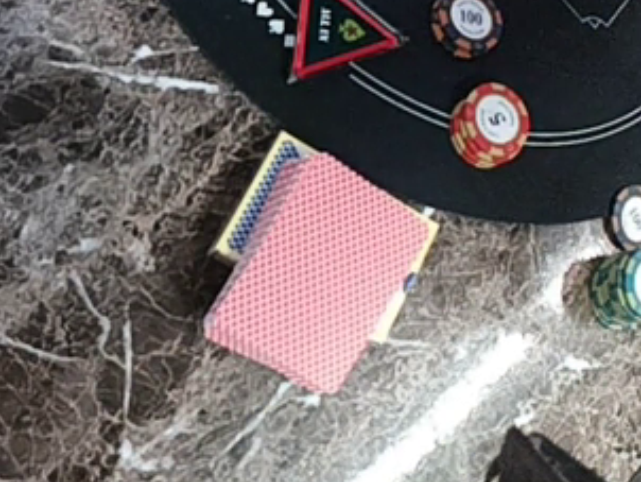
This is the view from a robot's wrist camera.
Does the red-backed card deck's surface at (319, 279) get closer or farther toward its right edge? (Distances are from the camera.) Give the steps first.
Normal (right, down, forward): (0.25, -0.09, -0.96)
Result: Farther

